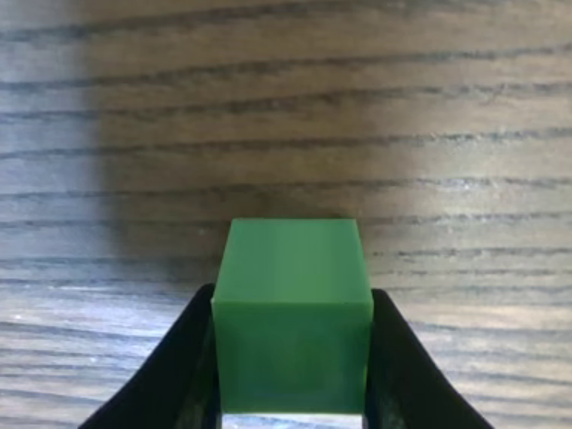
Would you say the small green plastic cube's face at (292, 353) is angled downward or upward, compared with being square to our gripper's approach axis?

up

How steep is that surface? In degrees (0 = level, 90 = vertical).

4°

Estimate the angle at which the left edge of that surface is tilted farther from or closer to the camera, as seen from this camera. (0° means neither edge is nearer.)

farther by 1°

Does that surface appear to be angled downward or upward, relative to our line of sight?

down

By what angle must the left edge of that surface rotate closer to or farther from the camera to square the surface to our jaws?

0°

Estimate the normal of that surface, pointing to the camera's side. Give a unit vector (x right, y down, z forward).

x=-0.03, y=0.39, z=-0.92

